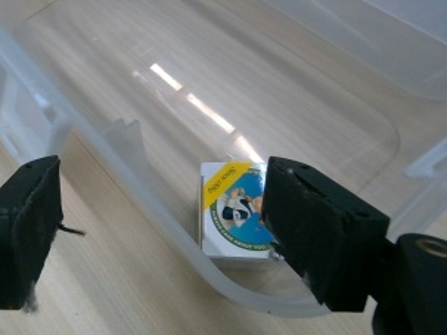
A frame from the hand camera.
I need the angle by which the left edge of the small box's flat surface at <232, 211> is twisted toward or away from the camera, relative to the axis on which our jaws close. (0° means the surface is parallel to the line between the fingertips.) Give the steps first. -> Normal (right, down, forward): (0.08, -0.38, -0.92)
Line between the fingertips: (0.96, 0.00, 0.28)
Result: 10 deg away
